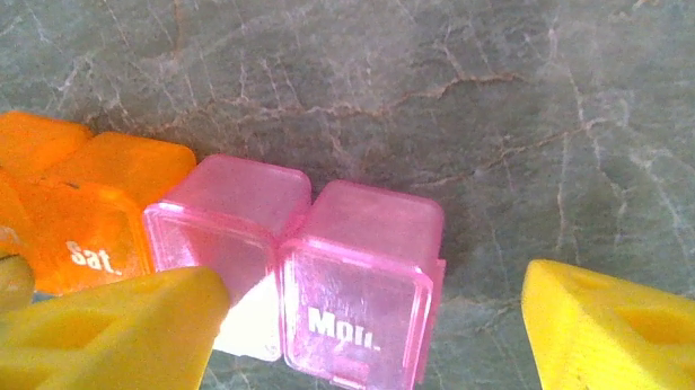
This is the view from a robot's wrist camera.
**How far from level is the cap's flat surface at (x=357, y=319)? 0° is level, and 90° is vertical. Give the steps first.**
Normal (right, down, forward): x=-0.28, y=0.53, z=-0.80
Up: x=-0.26, y=0.32, z=-0.91
Result: 14°.

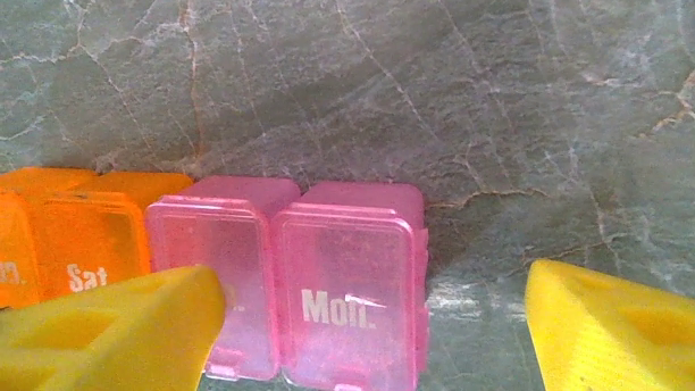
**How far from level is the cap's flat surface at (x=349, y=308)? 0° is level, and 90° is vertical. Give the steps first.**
Normal (right, down, forward): x=-0.25, y=0.41, z=-0.88
Up: x=-0.27, y=0.35, z=-0.90
Result: 4°.

